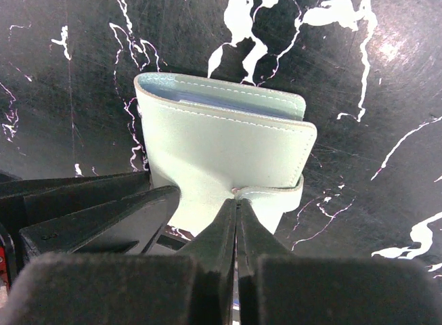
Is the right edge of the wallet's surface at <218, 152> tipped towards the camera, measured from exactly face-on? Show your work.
Normal (right, down, forward): (-0.23, 0.70, -0.67)
Result: Yep
